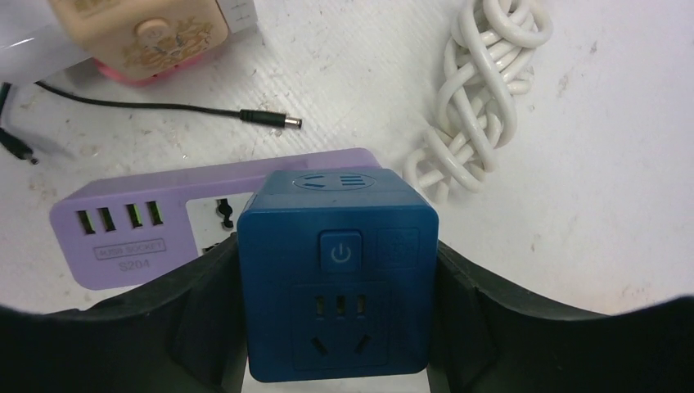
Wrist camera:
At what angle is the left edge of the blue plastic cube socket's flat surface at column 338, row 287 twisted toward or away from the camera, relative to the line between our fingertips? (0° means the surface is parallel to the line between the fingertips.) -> 3 degrees toward
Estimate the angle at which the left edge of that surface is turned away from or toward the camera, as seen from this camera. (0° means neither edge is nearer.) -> 3 degrees toward
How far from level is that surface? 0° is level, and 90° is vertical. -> 10 degrees
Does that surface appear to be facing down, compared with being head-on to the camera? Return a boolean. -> True
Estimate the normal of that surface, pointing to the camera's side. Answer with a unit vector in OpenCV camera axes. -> x=0.07, y=0.20, z=-0.98
